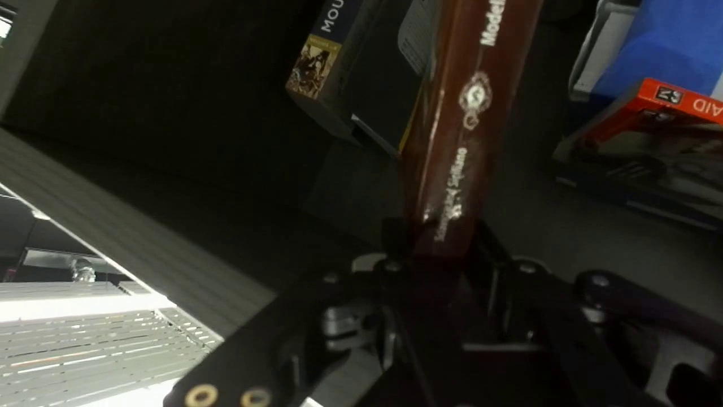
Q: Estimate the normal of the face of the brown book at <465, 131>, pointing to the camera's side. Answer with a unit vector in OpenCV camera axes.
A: (-0.07, 0.42, -0.91)
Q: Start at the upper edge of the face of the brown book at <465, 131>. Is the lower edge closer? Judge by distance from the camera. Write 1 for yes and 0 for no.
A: 0
